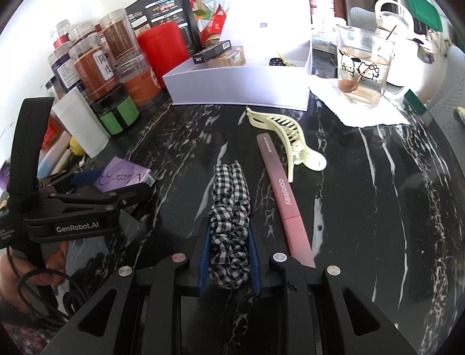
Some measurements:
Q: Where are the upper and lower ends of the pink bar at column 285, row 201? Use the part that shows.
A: column 262, row 133 and column 304, row 270
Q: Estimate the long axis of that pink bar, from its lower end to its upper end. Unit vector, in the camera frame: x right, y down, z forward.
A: [-0.11, -0.77, 0.63]
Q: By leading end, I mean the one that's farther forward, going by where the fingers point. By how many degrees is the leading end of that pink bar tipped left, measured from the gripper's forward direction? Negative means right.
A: 7
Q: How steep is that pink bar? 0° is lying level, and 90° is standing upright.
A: 0 degrees
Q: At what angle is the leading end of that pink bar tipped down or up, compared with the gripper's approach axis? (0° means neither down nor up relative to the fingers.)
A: up by 35 degrees
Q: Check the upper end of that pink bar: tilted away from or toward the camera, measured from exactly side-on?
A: away from the camera
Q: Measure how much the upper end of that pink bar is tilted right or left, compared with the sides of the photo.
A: left by 17 degrees
